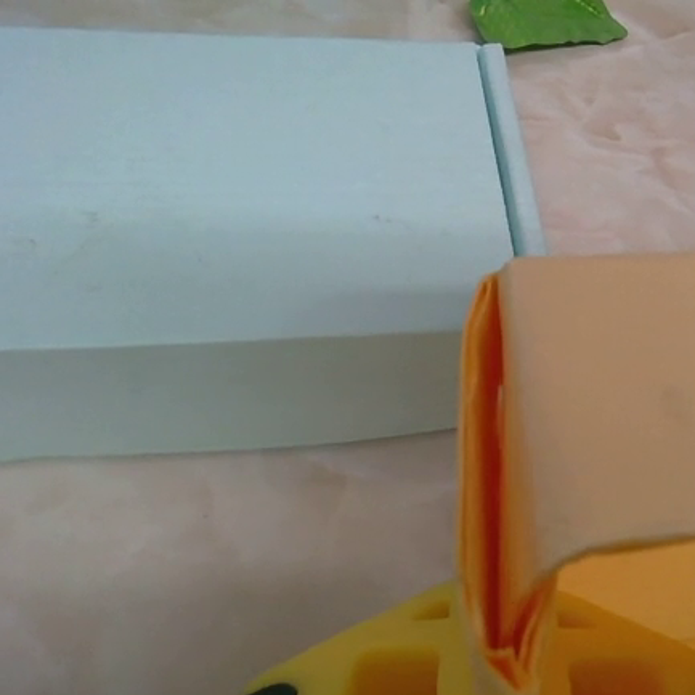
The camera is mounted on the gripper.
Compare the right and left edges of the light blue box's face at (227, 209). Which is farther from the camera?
left
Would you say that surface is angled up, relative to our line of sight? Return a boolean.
true
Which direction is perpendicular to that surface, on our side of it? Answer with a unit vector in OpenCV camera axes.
x=-0.08, y=-0.55, z=-0.83
